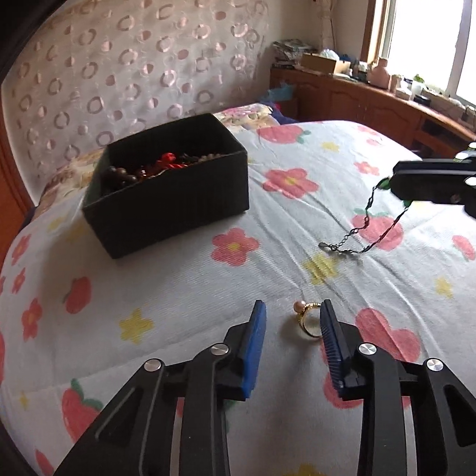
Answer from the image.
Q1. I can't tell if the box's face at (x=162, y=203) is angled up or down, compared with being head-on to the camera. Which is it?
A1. down

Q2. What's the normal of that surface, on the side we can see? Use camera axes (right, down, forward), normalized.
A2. (0.36, 0.67, -0.65)

